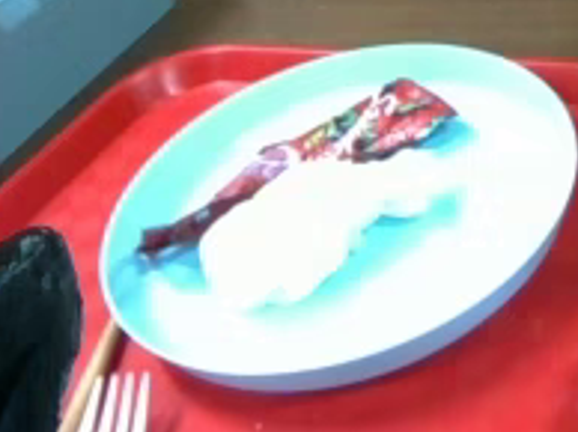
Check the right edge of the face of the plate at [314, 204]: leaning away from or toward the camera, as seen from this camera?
Toward the camera.
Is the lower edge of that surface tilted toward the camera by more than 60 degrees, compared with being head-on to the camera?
No.
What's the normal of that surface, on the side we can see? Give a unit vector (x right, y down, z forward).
(-0.26, -0.71, -0.65)
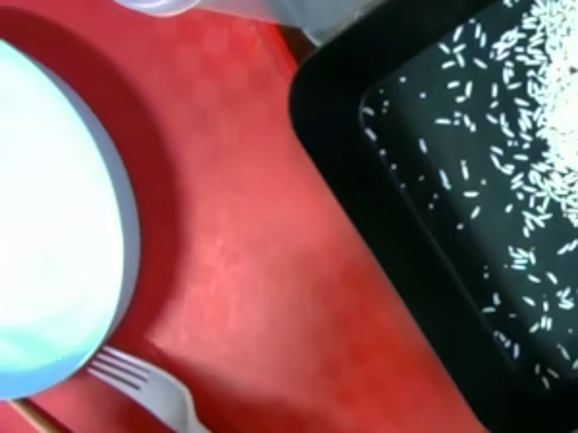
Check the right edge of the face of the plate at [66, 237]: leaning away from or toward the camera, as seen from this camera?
Toward the camera.
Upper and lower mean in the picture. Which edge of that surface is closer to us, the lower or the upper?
The upper edge.
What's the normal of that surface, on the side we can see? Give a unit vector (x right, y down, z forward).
(-0.56, 0.12, -0.82)
